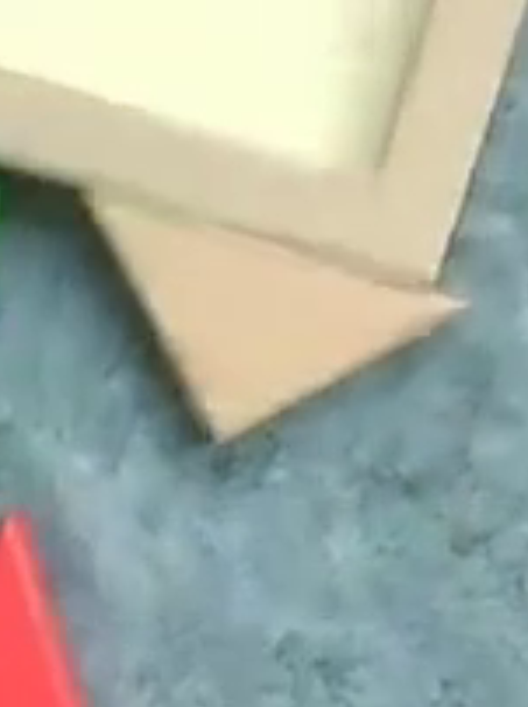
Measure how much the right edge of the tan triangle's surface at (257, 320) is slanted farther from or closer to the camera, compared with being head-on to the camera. 3 degrees farther
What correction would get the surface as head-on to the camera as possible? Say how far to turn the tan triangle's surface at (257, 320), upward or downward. turn it 2 degrees down
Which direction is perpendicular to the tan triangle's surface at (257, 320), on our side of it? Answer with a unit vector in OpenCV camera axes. [0.06, -0.02, -1.00]
